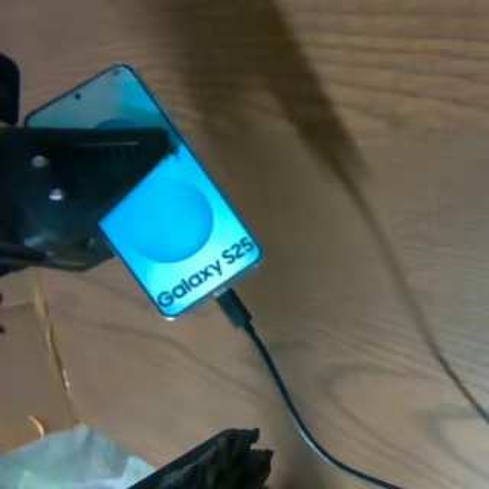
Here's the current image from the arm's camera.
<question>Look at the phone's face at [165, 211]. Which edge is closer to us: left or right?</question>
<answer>right</answer>
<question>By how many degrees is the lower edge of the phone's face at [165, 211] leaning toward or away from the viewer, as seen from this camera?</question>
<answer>toward by 8°</answer>
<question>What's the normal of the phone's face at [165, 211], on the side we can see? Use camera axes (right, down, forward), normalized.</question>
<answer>(-0.29, -0.07, -0.95)</answer>
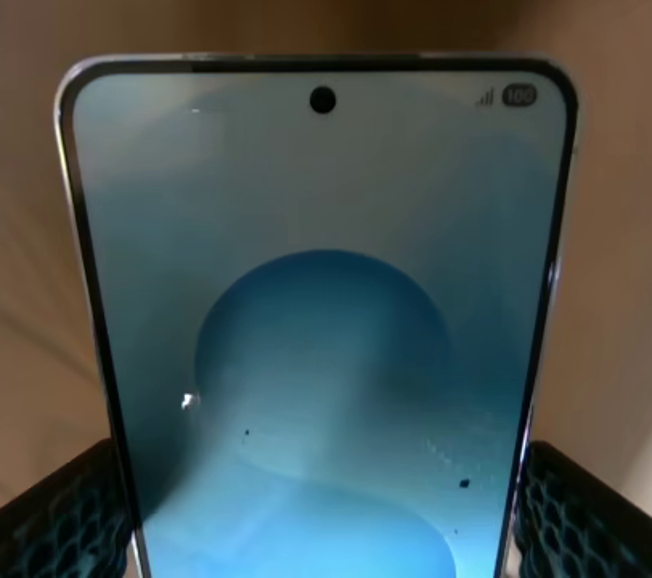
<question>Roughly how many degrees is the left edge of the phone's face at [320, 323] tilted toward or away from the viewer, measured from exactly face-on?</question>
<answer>toward by 3°</answer>
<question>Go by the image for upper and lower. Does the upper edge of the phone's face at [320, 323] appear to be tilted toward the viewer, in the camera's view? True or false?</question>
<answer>true</answer>
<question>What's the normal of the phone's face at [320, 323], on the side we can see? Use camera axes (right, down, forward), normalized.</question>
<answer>(0.05, 0.35, -0.94)</answer>
